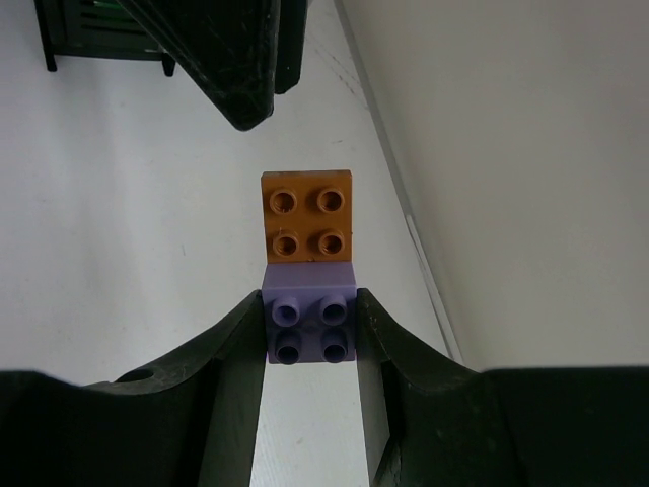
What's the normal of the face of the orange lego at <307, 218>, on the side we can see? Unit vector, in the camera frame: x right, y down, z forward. (-0.01, 0.28, -0.96)
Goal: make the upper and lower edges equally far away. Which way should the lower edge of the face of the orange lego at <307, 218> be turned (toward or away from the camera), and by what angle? turn it 13° toward the camera
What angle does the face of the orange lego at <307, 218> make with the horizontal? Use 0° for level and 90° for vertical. 44°
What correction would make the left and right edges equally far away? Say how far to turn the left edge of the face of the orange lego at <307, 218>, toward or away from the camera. turn it 3° toward the camera
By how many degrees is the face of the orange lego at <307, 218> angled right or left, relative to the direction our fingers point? 0°
